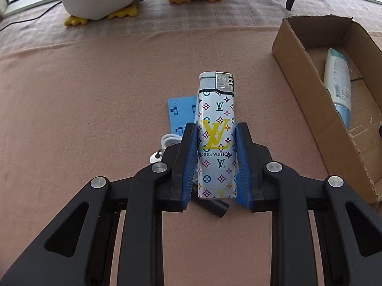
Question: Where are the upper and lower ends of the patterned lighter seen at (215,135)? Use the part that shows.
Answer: (214,71) and (217,198)

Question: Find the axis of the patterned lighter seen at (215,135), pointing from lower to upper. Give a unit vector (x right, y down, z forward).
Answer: [0.02, -0.99, 0.14]

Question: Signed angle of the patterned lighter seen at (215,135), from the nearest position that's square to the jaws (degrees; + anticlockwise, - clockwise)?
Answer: 2

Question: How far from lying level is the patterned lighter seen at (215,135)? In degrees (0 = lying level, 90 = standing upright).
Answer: 10 deg.

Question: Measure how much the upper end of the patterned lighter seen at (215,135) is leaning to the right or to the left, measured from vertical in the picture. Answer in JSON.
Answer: {"direction": "left", "degrees": 1}

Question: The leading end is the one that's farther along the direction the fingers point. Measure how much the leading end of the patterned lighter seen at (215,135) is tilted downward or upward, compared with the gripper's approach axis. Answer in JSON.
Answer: {"direction": "up", "degrees": 48}

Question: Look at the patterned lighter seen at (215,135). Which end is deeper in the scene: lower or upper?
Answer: Upper.

